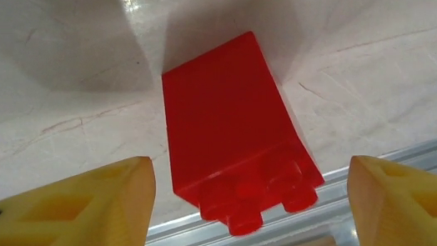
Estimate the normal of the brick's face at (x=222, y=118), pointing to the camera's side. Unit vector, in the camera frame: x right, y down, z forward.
x=-0.41, y=-0.46, z=-0.79
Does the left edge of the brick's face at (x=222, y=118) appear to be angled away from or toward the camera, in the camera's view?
away
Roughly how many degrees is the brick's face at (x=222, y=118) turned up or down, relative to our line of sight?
31° up
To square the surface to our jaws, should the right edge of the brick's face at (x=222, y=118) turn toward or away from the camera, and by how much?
turn it 20° away from the camera
